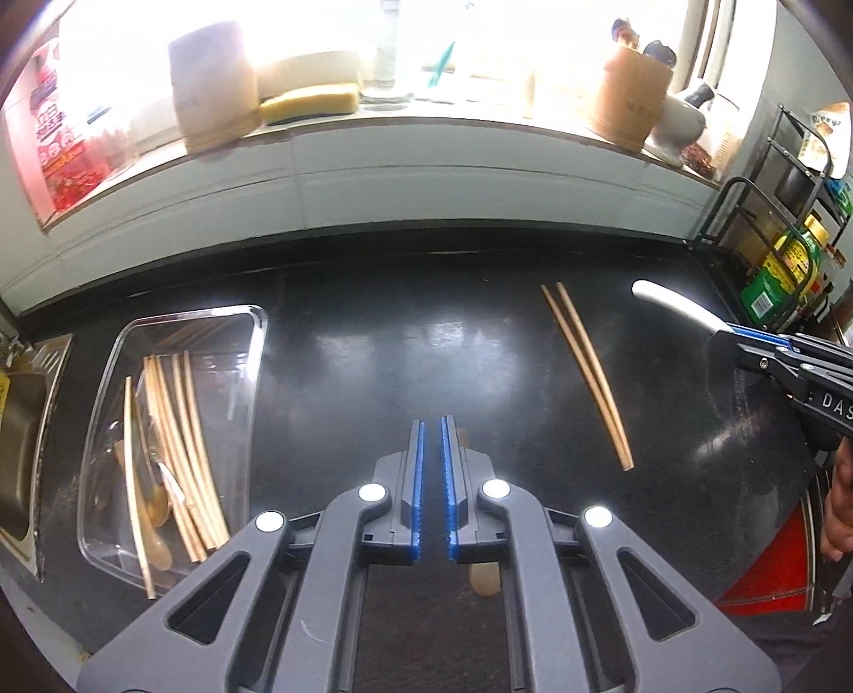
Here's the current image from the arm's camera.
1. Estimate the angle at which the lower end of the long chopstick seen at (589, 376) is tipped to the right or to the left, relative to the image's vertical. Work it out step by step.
Ends: lower (629, 469); upper (541, 285)
Result: 26° right.
